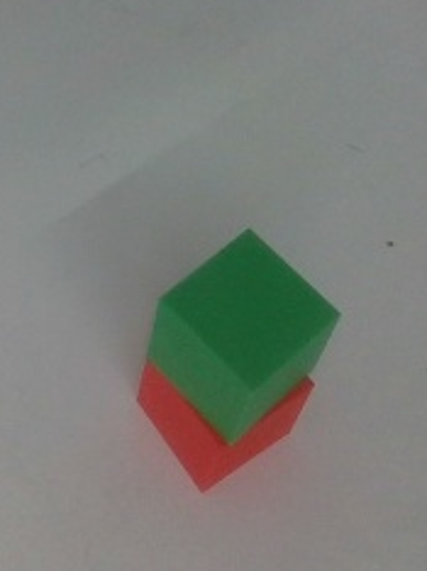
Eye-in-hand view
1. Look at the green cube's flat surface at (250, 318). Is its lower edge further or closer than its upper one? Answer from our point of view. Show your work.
Normal (right, down, forward): x=0.11, y=-0.48, z=-0.87
Result: Closer
